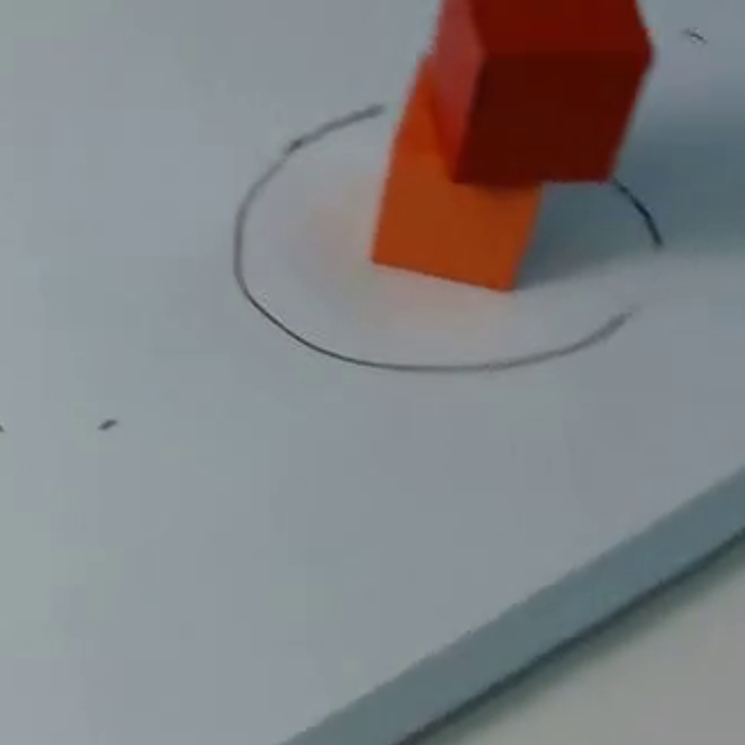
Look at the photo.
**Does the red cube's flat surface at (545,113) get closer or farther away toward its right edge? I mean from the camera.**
farther away

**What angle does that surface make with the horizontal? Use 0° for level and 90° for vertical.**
88 degrees

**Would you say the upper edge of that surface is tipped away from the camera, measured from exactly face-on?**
nope

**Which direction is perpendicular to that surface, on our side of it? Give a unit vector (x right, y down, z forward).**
[0.11, 0.76, -0.64]

